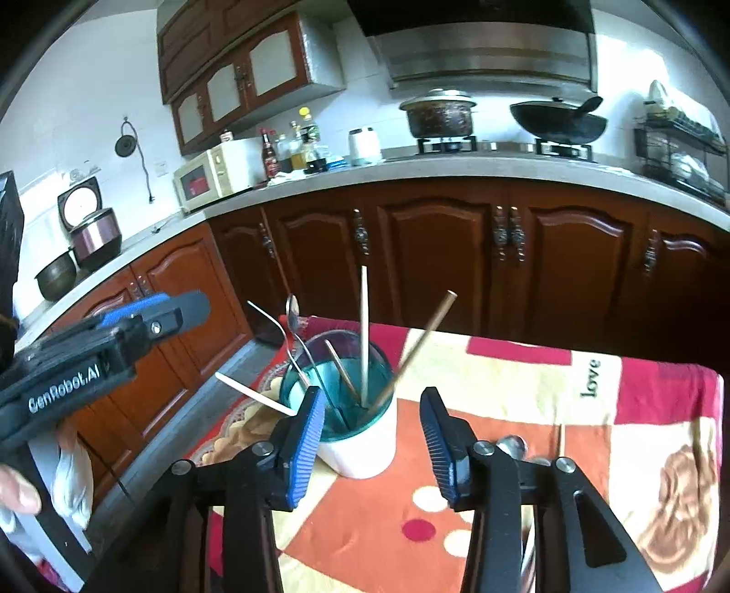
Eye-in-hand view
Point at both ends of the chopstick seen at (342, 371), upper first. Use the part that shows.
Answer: (325, 339) and (359, 403)
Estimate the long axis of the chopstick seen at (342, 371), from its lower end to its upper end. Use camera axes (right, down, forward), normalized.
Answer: (-0.45, -0.89, 0.07)
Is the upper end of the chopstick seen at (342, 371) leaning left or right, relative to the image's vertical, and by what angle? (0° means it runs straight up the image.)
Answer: 28° left
